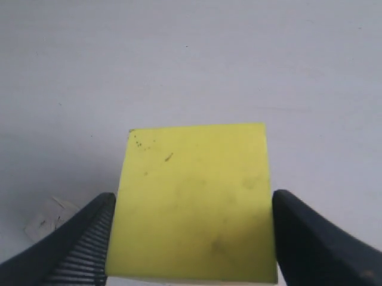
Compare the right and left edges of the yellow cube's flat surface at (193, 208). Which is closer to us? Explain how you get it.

Normal (right, down, forward): x=-0.20, y=-0.49, z=-0.85
Result: The right edge

